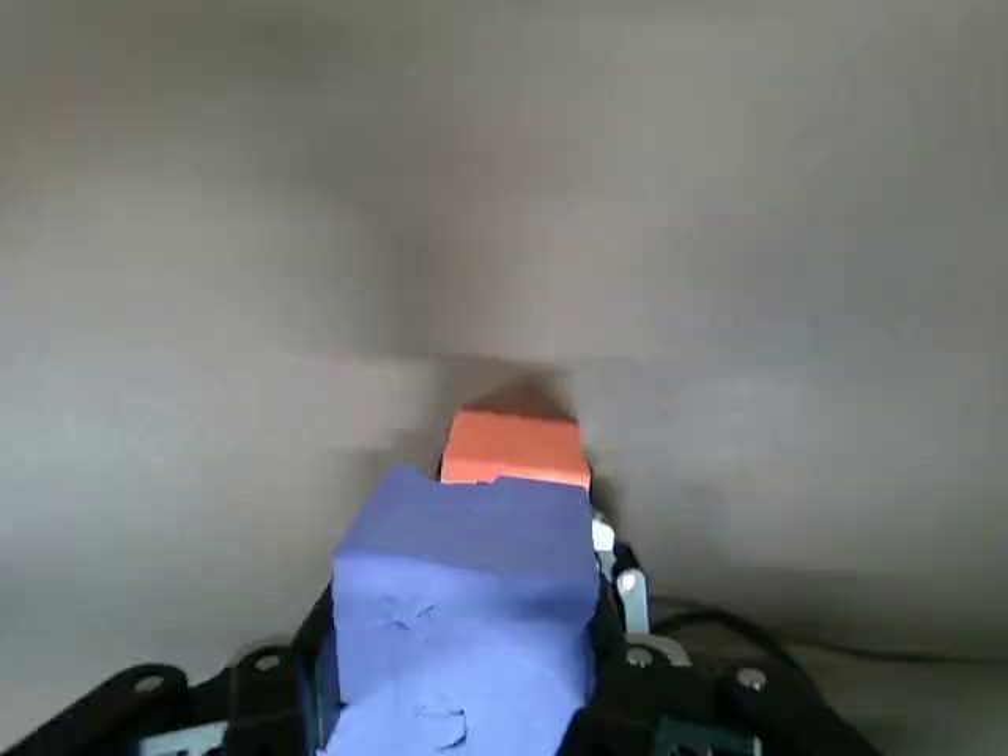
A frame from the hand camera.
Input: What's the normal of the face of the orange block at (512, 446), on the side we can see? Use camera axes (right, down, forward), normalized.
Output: [0.11, -0.96, -0.28]
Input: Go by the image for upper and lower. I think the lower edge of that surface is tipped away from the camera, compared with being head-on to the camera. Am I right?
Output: no
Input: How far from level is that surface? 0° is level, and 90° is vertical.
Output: 89°
